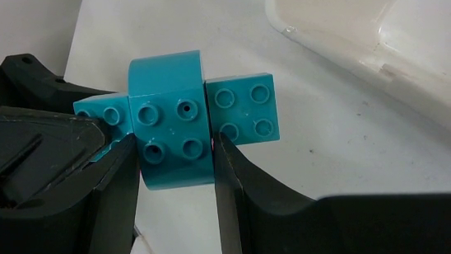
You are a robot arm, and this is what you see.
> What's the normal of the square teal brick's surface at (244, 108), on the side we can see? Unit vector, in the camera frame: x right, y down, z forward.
x=0.09, y=0.22, z=-0.97
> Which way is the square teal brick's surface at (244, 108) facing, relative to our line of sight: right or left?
right
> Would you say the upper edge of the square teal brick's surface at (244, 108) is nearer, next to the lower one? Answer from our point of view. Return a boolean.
true
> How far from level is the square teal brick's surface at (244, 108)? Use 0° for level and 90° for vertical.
50 degrees
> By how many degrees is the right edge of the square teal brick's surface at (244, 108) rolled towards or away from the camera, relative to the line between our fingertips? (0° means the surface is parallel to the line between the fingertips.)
1 degree towards
